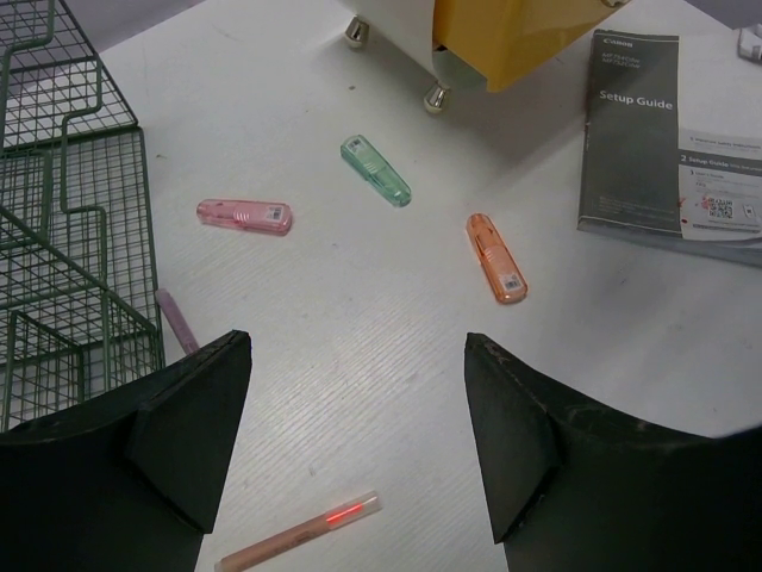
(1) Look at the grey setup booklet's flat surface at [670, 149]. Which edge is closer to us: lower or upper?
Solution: the lower edge
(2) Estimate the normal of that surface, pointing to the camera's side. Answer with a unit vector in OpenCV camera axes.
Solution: [-0.04, -0.41, -0.91]
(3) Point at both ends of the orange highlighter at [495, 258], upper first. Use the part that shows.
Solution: [473, 214] and [517, 301]
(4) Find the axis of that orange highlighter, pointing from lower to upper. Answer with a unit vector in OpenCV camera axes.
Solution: [-0.31, -0.85, 0.42]
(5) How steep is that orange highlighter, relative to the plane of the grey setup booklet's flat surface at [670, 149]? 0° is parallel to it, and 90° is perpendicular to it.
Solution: 2 degrees
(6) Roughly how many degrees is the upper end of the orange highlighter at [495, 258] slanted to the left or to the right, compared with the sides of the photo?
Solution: 26 degrees to the left
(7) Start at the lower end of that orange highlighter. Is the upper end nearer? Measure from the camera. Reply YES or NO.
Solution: NO
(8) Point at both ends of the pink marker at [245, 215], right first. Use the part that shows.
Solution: [292, 221] and [196, 209]
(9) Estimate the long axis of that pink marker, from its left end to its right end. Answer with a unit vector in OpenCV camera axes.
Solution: [0.99, 0.14, -0.10]
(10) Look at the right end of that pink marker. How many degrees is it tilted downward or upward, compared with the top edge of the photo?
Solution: 7 degrees downward
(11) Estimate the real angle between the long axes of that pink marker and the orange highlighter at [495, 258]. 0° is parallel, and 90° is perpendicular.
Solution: 62 degrees
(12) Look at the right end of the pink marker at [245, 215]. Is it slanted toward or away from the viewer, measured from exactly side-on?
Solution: toward the viewer
